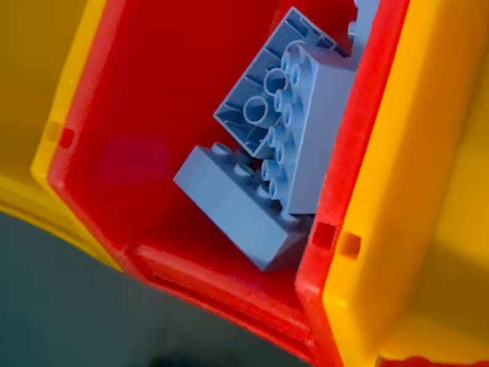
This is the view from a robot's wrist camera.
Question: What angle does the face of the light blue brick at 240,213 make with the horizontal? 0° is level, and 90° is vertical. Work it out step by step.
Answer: Normal (right, down, forward): [-0.61, -0.07, -0.79]
Up: [-0.61, -0.09, -0.79]
Result: 1°

